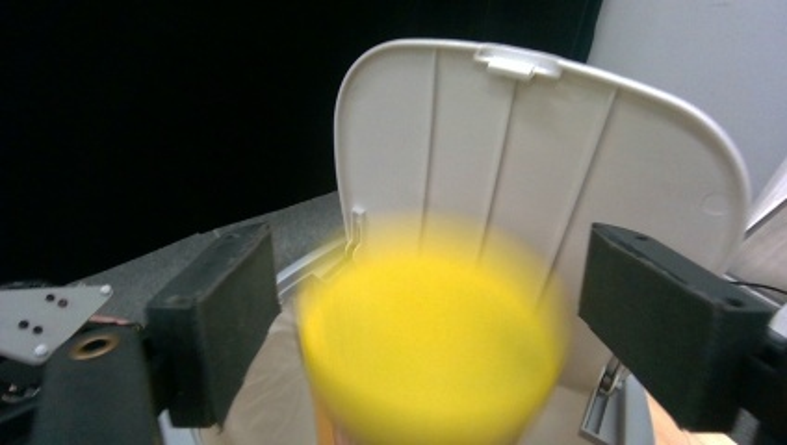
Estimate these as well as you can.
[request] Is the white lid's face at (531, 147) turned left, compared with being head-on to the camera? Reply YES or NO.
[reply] YES
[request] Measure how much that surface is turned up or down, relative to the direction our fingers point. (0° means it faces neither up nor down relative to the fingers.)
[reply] Down by 18°.
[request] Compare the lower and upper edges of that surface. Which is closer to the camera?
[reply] Upper.
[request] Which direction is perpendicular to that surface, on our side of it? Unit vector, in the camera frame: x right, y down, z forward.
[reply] [-0.57, 0.48, -0.67]
